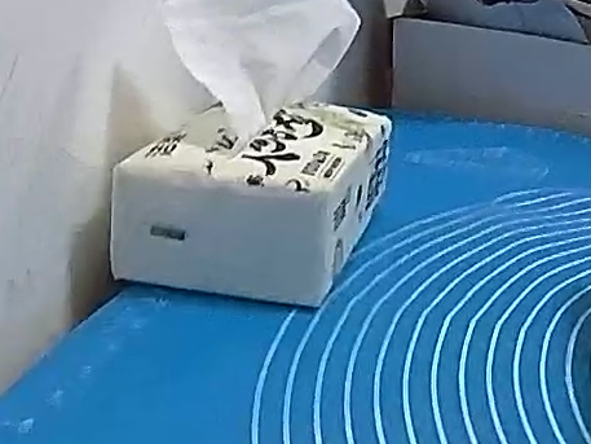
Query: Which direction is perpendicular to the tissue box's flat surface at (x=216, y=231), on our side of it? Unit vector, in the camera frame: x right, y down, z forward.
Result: x=-0.24, y=0.29, z=-0.93
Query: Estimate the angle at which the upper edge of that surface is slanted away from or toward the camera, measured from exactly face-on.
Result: 19° toward
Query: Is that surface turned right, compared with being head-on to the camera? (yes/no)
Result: No
